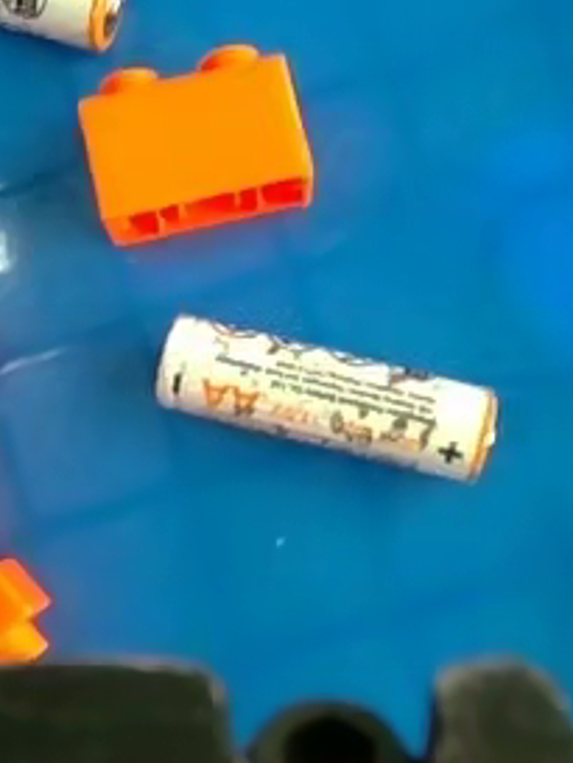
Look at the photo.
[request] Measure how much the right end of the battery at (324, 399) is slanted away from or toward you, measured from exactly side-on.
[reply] Toward by 1 deg.
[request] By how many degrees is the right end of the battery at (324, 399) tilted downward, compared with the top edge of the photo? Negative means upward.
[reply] 15
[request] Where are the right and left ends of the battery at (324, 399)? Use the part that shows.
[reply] (492, 445) and (162, 354)
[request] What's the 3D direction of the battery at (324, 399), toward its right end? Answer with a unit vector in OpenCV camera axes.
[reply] (0.96, 0.27, -0.06)
